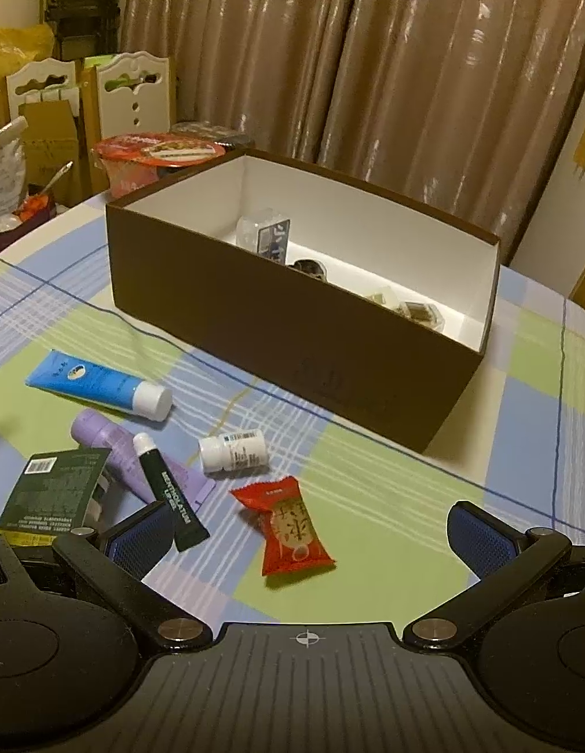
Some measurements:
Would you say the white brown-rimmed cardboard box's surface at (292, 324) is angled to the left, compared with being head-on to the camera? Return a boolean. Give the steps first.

Normal (right, down, forward): x=-0.45, y=0.59, z=-0.67
Result: true

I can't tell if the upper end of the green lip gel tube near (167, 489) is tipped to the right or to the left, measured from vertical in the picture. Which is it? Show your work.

Ends: upper (136, 434); lower (201, 542)
Result: left

